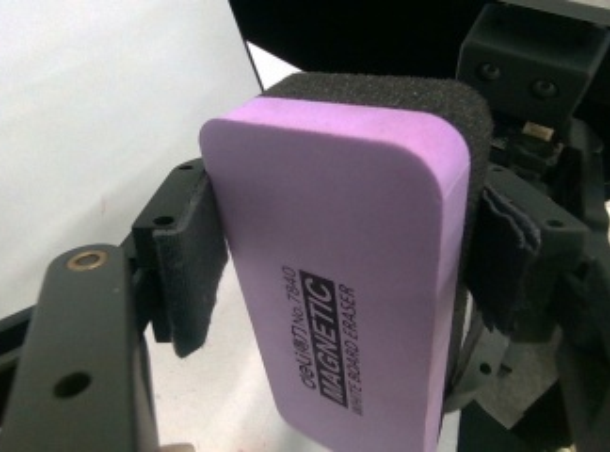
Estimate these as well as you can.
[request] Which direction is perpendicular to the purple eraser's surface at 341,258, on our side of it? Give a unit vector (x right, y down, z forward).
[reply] [-0.51, 0.46, -0.72]
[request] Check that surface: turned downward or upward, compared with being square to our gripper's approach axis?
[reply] down
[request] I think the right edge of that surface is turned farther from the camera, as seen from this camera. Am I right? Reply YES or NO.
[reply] NO
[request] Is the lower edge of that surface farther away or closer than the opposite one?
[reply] farther away
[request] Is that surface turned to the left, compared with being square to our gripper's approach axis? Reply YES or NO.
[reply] YES
